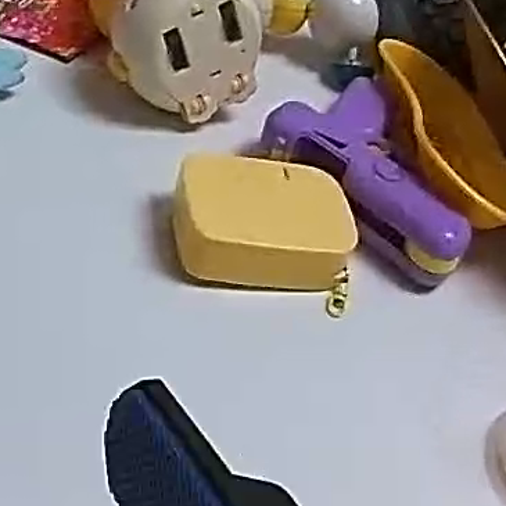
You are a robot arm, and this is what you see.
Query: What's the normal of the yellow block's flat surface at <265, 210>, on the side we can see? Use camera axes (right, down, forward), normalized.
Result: x=0.28, y=-0.68, z=-0.68
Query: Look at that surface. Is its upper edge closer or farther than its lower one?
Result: Farther
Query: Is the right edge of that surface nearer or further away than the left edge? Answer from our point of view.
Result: Further away
